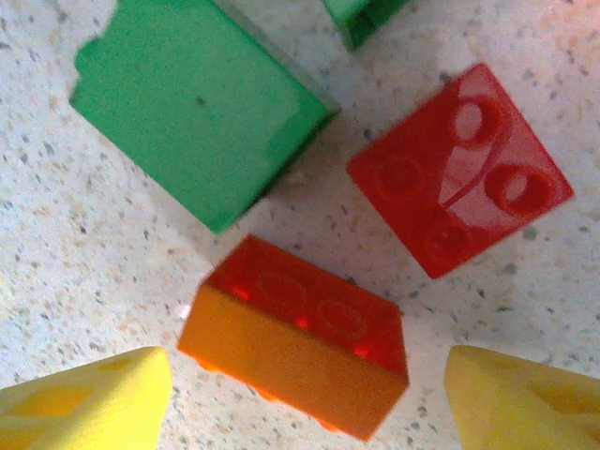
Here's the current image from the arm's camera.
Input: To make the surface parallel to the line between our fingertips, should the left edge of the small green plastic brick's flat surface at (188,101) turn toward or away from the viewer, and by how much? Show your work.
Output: Normal (right, down, forward): [-0.22, 0.32, -0.92]
Line between the fingertips: [1.00, -0.01, -0.01]
Result: Turn it 12° toward the viewer.
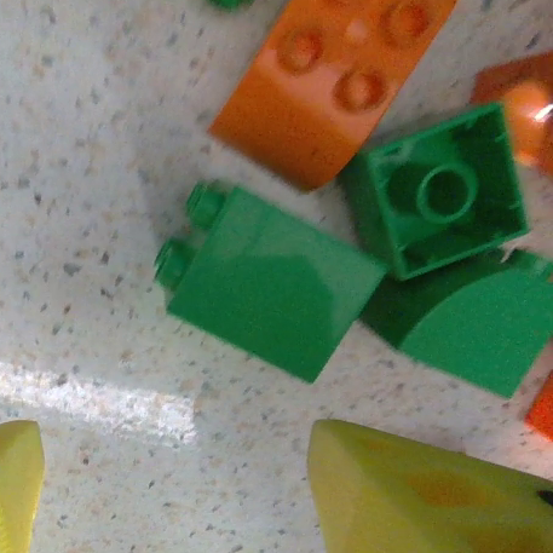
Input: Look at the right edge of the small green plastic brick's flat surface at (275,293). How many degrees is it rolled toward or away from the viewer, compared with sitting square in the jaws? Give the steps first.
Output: Normal (right, down, forward): [0.21, 0.25, -0.95]
Line between the fingertips: [0.98, -0.01, 0.21]
Result: 0°.
